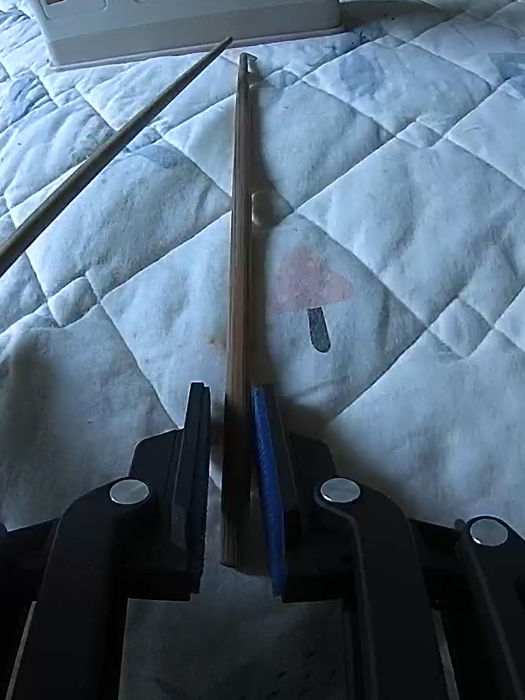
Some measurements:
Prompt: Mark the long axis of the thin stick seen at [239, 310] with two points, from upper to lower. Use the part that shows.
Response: [244, 54] and [231, 566]

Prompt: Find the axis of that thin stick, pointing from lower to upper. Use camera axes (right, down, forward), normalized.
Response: [-0.01, -0.86, 0.50]

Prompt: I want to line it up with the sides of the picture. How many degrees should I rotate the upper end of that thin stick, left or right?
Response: turn it 1 degree left

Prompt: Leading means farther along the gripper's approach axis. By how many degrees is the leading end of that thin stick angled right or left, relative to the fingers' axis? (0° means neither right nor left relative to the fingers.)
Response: 3 degrees right

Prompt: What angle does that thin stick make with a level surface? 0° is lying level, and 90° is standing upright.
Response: 1 degree

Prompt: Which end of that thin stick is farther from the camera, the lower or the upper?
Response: the upper end

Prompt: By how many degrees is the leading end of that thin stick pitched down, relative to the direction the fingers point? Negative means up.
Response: -37

